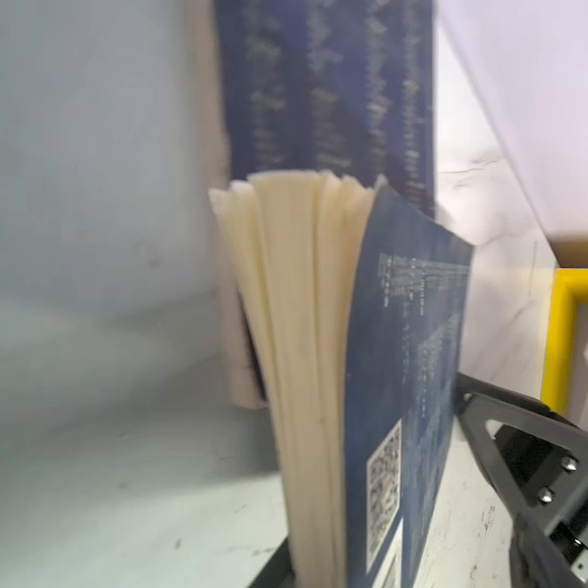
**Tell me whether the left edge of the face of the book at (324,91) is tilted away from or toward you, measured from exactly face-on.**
toward

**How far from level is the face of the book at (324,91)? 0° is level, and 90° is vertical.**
1°

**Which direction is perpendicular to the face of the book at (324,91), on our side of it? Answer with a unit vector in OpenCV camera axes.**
x=0.66, y=0.04, z=-0.75

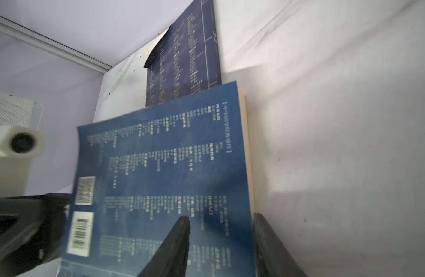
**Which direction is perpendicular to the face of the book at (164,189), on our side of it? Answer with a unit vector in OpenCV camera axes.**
x=-0.43, y=-0.18, z=-0.88

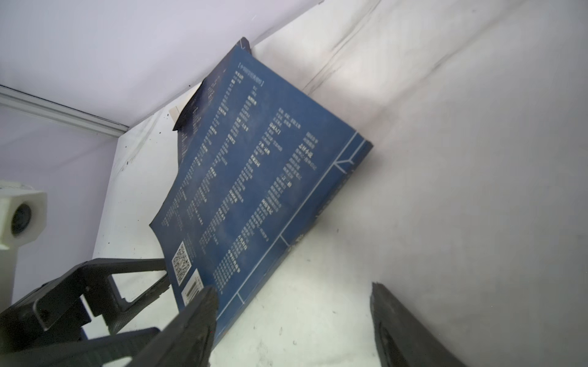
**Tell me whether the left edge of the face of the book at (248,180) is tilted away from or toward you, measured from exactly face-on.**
away

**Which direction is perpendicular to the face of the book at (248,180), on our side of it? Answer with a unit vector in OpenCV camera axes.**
x=-0.56, y=-0.12, z=-0.82

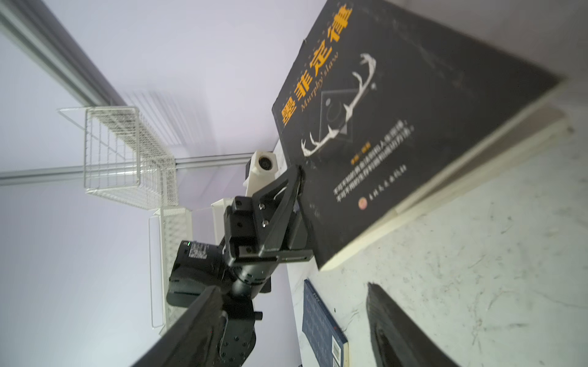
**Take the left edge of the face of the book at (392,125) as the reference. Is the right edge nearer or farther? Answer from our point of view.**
nearer

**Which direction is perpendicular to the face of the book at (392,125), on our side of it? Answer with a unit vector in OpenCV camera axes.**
x=-0.79, y=-0.15, z=-0.59

